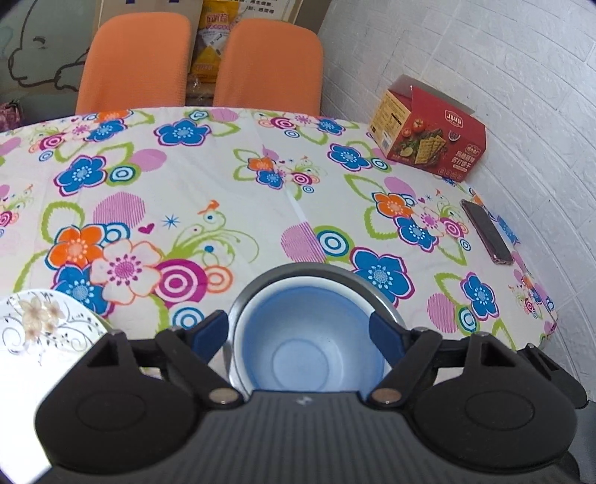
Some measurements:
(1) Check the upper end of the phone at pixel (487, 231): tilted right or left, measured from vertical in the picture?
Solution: left
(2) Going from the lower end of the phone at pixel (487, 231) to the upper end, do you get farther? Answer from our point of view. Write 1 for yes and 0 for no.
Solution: 1
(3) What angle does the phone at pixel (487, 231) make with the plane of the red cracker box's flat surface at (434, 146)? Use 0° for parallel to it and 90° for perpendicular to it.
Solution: 88 deg
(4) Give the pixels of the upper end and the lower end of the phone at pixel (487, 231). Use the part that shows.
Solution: (465, 197) and (507, 267)
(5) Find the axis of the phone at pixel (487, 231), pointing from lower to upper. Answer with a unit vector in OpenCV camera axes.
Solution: (-0.12, -0.77, 0.62)
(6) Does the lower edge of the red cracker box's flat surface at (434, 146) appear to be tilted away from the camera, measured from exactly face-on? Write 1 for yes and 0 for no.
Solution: 1
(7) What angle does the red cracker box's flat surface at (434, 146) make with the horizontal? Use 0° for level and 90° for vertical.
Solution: 89 deg
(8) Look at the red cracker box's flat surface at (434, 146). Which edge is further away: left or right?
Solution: right
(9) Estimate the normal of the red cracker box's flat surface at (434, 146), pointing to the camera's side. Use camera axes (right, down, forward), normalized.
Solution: (0.10, 0.76, -0.64)
